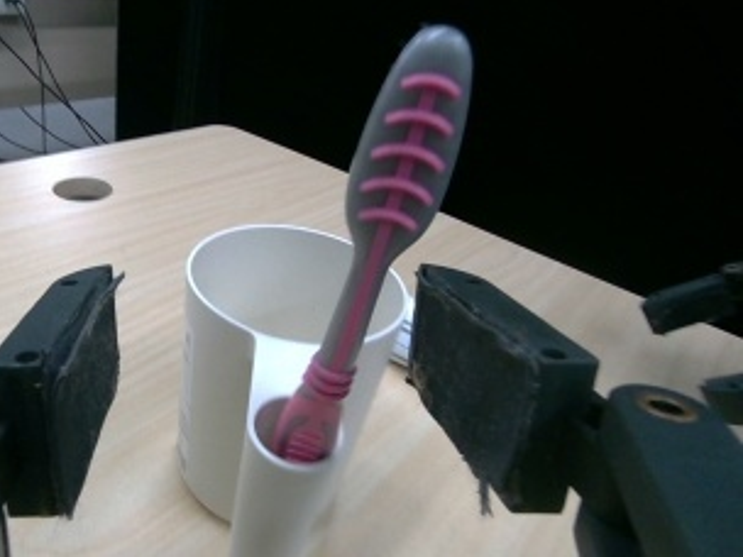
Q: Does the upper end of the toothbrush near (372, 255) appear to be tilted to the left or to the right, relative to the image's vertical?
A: Right.
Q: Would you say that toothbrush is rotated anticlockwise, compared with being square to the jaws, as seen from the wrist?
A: No.
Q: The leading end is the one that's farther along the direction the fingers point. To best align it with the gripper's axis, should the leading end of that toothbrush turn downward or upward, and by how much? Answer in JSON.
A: {"turn": "up", "degrees": 75}
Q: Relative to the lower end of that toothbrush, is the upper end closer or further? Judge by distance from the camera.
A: Closer.
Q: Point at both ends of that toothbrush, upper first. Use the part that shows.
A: (457, 28) and (294, 463)
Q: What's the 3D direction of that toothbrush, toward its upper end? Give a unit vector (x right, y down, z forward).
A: [0.31, -0.82, -0.49]
